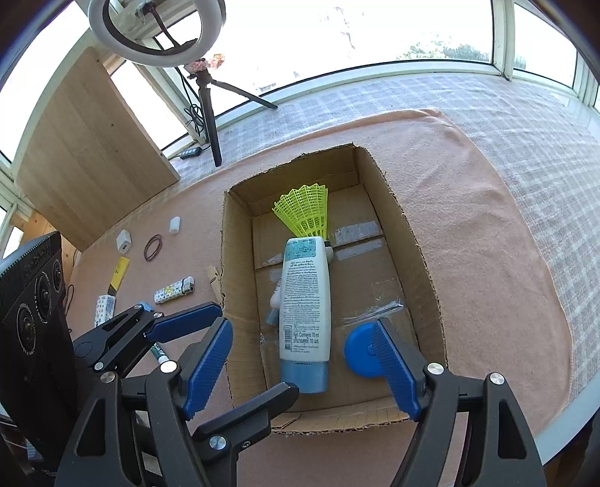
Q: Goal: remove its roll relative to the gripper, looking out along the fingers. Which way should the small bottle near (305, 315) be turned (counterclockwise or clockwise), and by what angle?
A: Turn it 2° counterclockwise
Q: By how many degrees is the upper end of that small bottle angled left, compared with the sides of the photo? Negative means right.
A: -1
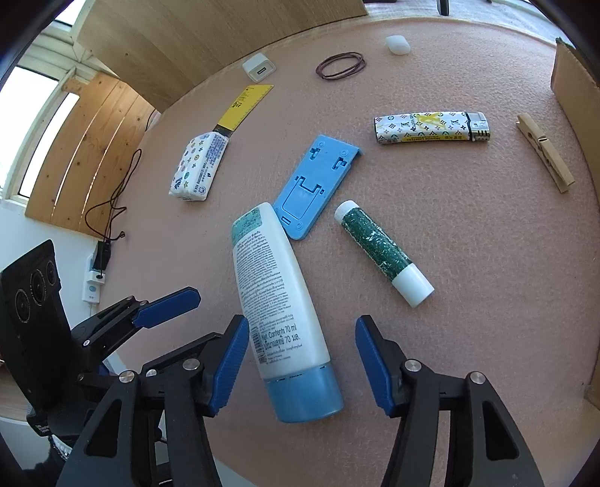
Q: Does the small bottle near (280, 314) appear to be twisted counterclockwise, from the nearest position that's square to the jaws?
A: Yes
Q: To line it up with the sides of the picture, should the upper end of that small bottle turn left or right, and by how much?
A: Turn it 16° right
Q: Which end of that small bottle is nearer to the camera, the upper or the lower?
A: Lower
